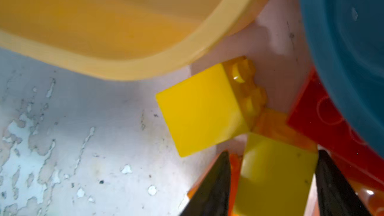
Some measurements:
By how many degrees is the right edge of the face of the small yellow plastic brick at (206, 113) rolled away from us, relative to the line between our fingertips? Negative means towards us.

-10

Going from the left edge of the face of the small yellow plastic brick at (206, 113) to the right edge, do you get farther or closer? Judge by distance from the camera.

Closer

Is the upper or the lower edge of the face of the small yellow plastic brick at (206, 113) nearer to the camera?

Upper

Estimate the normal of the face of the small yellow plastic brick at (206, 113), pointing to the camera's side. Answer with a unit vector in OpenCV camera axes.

x=-0.50, y=0.32, z=-0.81

